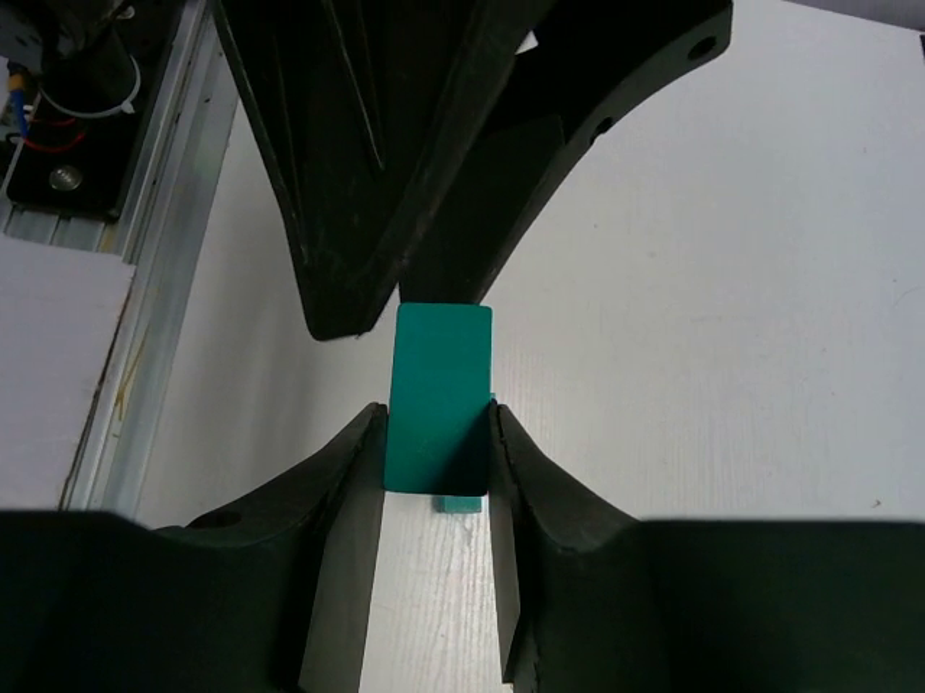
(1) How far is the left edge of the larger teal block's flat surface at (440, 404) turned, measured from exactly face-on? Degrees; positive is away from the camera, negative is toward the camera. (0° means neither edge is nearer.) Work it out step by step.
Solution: Normal (right, down, forward): x=0.07, y=-0.32, z=-0.95
Result: -2
